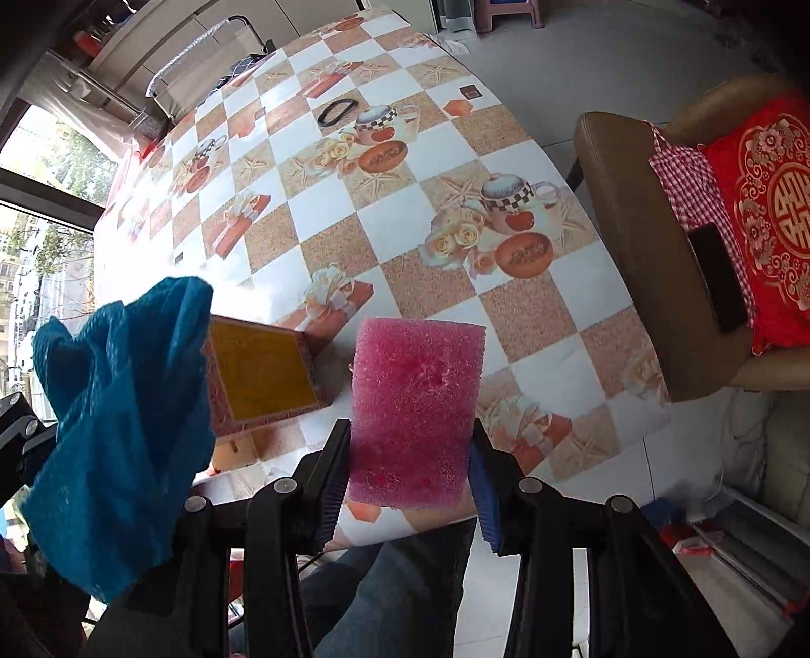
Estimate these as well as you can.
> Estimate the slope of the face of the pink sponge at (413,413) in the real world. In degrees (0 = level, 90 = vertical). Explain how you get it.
Normal (right, down, forward): x=-0.07, y=-0.06, z=-1.00
Up: x=-0.21, y=-0.11, z=-0.97
Result: 8 degrees
